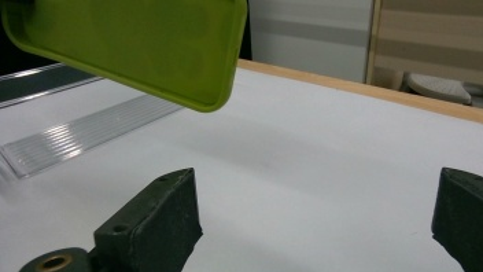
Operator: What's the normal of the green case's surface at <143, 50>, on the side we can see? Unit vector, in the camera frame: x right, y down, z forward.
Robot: (-0.34, 0.24, -0.91)
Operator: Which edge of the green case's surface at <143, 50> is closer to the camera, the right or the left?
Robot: The right edge
